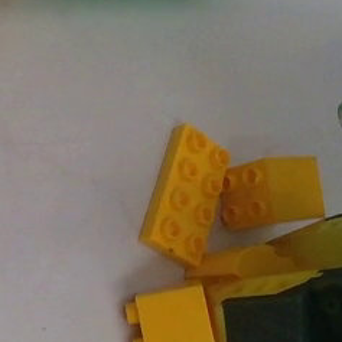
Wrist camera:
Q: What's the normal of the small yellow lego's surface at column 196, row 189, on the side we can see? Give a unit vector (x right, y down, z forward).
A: x=0.63, y=-0.22, z=-0.74
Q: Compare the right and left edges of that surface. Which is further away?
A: The right edge.
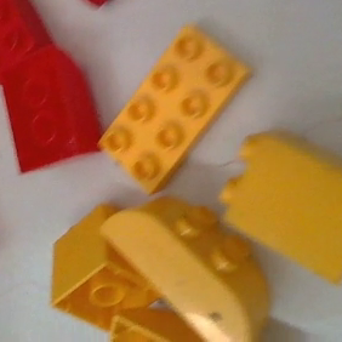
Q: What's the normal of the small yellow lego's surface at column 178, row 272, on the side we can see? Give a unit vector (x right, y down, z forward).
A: x=-0.38, y=0.12, z=-0.92
